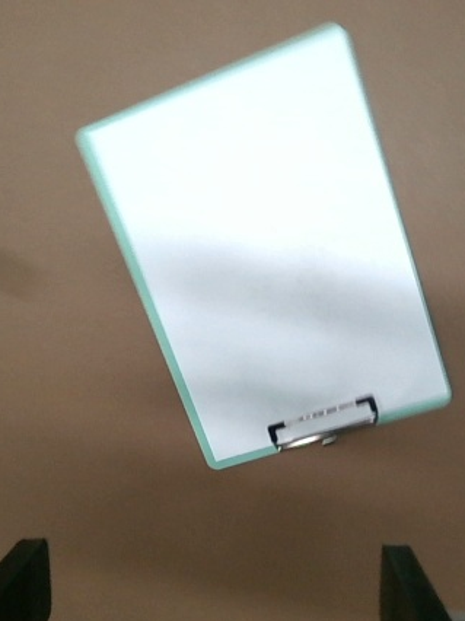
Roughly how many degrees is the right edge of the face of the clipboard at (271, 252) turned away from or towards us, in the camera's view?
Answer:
4° towards.
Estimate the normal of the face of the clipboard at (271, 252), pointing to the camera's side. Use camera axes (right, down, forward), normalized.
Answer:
[-0.14, 0.17, -0.98]
